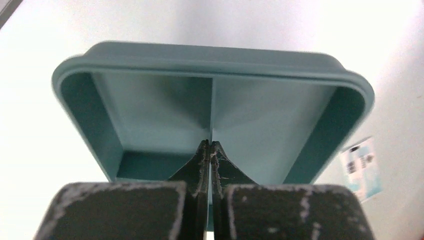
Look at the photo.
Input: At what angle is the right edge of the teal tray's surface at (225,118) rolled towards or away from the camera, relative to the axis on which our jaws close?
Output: towards by 4°
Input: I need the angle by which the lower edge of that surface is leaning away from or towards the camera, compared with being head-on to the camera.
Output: away by 43°
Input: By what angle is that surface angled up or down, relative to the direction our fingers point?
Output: up by 6°
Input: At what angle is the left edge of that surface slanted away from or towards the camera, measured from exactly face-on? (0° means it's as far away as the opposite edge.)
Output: away by 1°
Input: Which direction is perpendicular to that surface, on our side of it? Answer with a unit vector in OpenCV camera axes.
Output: (-0.07, 0.68, -0.73)
